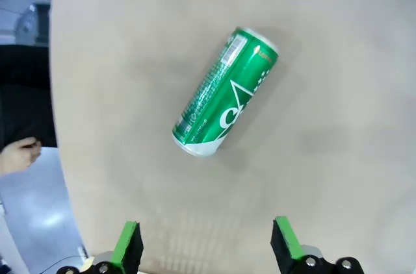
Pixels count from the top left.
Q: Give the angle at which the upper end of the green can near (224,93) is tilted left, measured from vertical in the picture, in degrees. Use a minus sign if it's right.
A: -31
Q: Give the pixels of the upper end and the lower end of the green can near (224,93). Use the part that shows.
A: (260,35) and (188,152)
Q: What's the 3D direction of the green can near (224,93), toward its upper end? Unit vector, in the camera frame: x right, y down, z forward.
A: x=0.50, y=-0.81, z=-0.30
